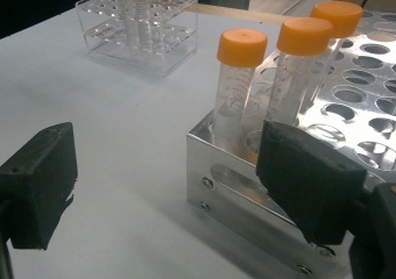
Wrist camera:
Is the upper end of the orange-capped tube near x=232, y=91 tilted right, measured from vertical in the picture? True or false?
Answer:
true
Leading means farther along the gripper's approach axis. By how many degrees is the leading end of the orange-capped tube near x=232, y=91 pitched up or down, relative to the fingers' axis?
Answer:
down by 63 deg
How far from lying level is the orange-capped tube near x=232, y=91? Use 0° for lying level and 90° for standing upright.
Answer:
87 deg
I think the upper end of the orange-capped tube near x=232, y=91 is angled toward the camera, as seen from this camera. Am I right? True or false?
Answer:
true
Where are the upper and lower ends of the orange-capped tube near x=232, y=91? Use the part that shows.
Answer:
x=246, y=29 and x=220, y=148
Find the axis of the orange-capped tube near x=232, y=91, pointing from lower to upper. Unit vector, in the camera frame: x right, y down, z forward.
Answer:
[0.09, -0.71, -0.70]
